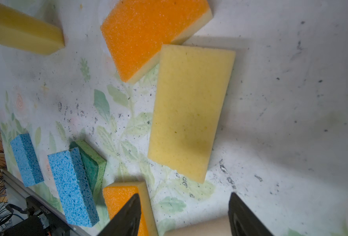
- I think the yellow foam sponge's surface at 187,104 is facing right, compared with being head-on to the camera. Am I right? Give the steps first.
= Normal (right, down, forward): x=-0.50, y=0.12, z=-0.86
Result: No
